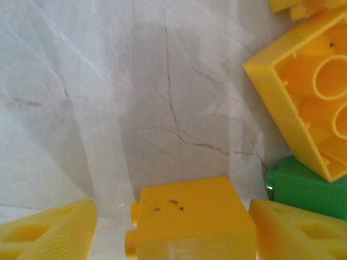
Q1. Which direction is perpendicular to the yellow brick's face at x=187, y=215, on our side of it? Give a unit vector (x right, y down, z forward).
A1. x=-0.11, y=-0.94, z=-0.34

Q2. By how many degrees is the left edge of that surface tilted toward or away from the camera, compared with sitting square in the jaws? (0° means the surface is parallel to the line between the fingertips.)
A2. away by 6 degrees

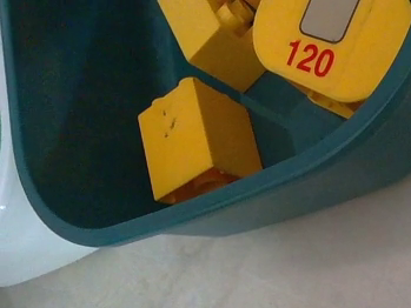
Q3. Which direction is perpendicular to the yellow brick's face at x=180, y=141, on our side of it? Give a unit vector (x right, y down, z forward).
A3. x=-0.68, y=-0.26, z=-0.69

